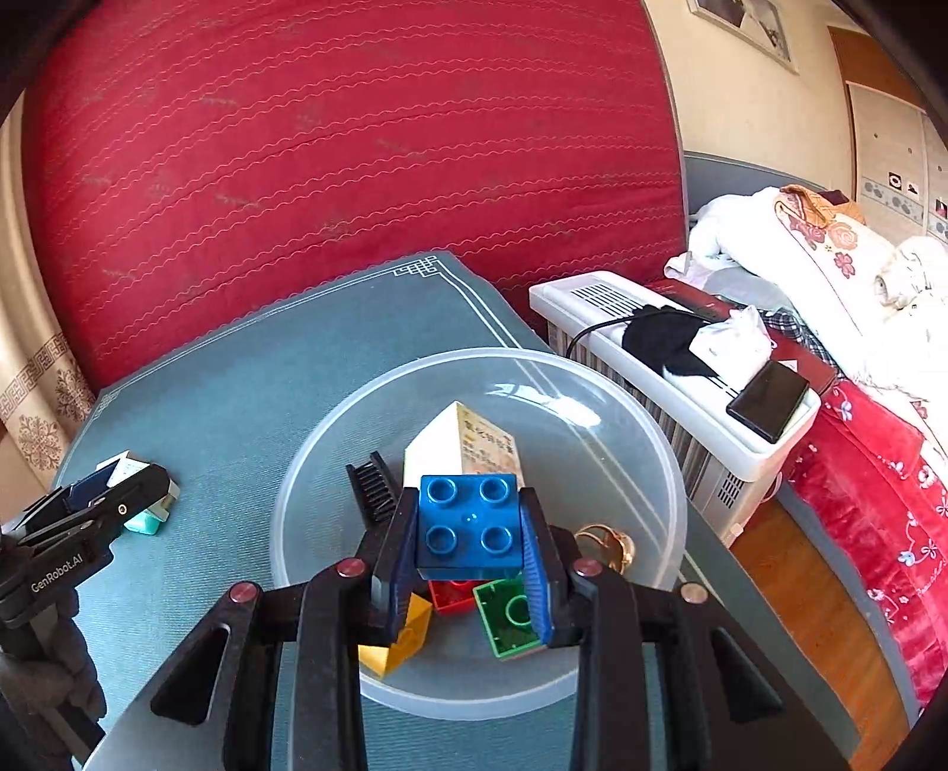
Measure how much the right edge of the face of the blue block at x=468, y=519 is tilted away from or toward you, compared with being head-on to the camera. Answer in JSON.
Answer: {"direction": "toward", "degrees": 1}
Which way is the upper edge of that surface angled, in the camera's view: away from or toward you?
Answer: away
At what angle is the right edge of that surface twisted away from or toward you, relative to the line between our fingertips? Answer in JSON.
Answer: {"direction": "toward", "degrees": 2}
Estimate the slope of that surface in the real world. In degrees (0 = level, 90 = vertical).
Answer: 16 degrees
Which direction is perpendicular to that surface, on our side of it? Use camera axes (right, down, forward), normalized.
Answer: [-0.01, -0.59, -0.81]
